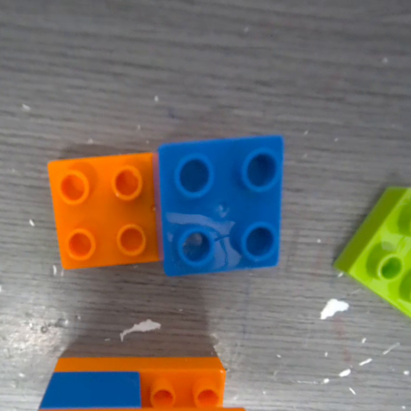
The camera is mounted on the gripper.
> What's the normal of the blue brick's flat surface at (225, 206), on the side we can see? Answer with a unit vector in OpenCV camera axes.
[0.22, 0.08, -0.97]
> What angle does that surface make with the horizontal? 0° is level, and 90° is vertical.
1°
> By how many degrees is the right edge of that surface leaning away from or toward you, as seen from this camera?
16° away
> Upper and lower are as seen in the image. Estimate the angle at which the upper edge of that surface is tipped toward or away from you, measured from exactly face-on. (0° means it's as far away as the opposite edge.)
5° toward
